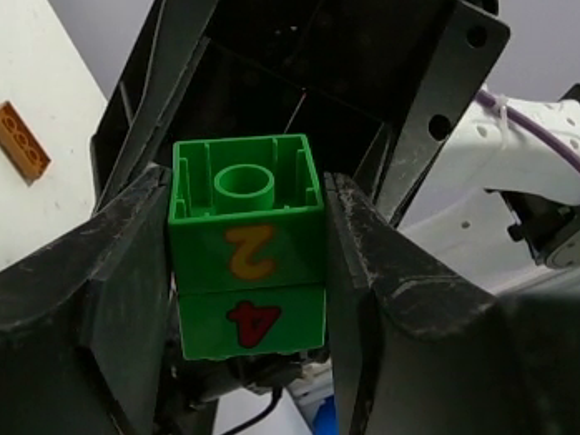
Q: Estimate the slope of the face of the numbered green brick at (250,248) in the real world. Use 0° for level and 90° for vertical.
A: 86 degrees
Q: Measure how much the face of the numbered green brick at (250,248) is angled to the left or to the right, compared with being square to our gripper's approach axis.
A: 9 degrees right
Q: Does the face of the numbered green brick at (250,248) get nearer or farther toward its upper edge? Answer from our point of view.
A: Nearer
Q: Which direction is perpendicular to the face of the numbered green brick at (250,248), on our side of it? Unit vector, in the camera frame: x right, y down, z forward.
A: x=0.15, y=0.53, z=-0.83
